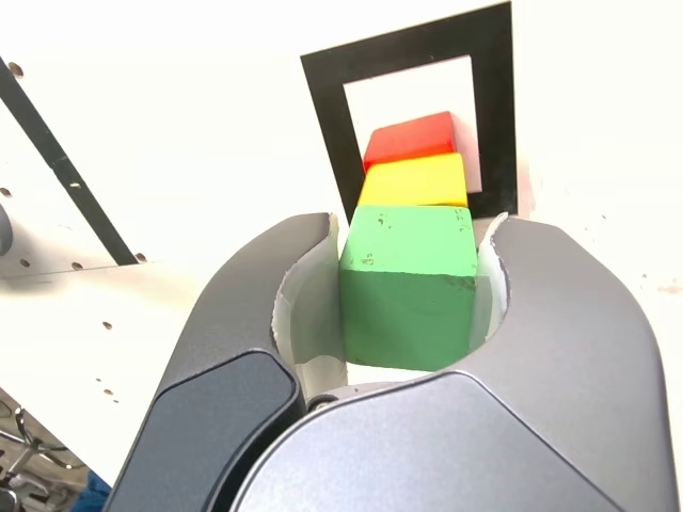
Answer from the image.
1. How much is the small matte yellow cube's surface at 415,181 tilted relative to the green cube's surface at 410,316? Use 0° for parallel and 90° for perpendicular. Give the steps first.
Normal (right, down, forward): [-0.20, -0.80, -0.56]
Other normal: [-0.22, 0.37, -0.90]
Result: 75°
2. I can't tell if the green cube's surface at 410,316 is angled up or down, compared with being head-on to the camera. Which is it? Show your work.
Normal (right, down, forward): [-0.22, 0.37, -0.90]
Result: down
